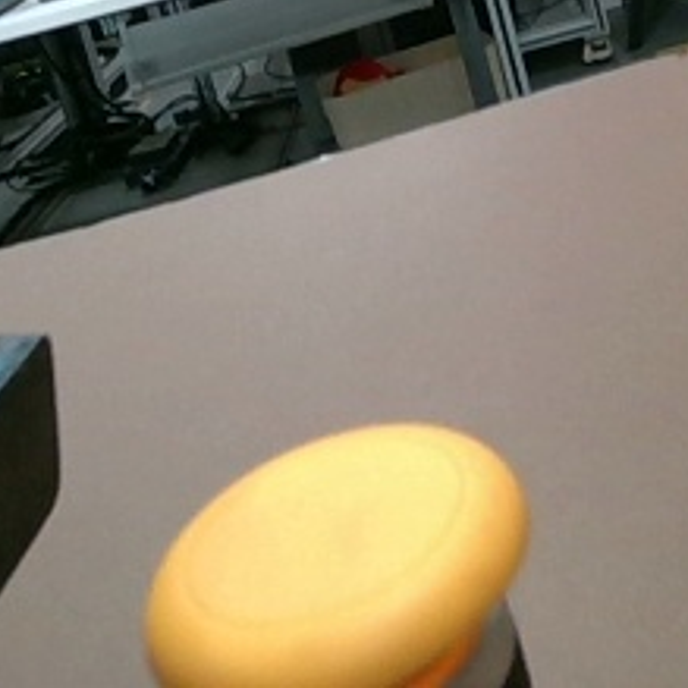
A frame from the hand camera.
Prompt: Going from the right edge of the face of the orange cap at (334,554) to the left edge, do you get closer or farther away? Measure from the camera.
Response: farther away

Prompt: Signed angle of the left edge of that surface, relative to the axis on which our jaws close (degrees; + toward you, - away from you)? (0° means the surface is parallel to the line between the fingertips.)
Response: -10

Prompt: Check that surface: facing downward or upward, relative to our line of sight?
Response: up

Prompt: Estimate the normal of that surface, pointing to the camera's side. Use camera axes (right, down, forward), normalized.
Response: [-0.25, -0.78, -0.57]

